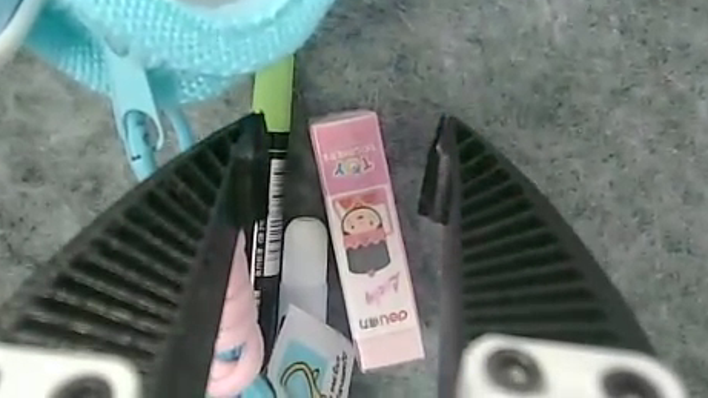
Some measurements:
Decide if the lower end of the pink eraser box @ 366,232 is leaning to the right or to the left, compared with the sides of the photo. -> right
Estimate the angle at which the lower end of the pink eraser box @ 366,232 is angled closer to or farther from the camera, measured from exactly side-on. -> 15° farther
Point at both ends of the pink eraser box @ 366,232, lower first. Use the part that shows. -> 398,363 and 337,114
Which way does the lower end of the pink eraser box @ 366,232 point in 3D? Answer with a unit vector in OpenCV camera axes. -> [0.23, 0.95, 0.20]
